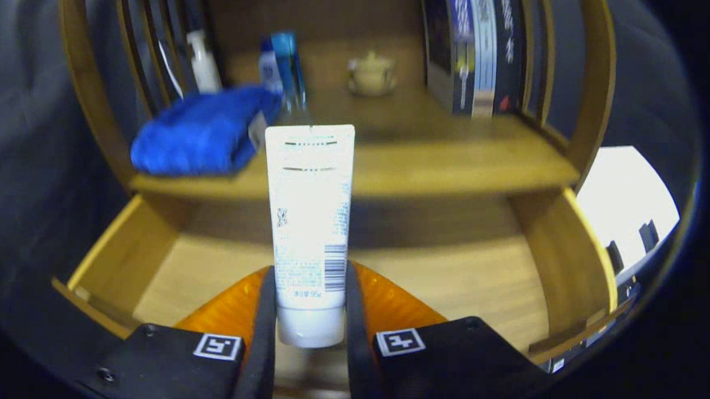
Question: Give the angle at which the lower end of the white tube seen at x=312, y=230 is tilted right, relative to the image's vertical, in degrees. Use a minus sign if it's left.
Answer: 0

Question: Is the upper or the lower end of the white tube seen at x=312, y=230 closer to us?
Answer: upper

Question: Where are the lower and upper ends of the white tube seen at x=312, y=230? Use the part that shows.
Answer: x=312, y=348 and x=311, y=110

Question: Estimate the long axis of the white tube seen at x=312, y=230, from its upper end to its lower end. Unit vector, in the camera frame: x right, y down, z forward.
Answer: x=-0.01, y=0.98, z=0.18

